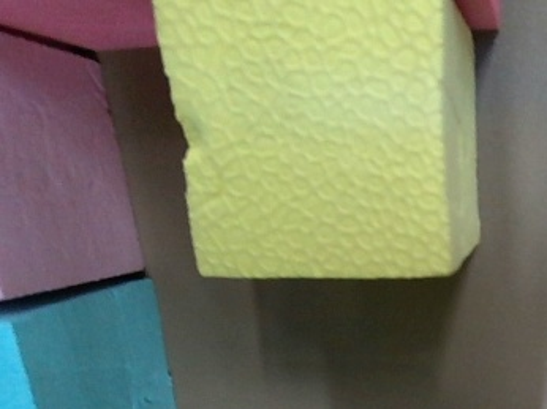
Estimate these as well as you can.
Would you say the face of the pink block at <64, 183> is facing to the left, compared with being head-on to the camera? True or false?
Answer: False.
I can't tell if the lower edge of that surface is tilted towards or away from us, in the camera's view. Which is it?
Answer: Towards us.
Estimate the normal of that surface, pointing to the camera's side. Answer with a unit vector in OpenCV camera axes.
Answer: [0.92, -0.07, -0.38]
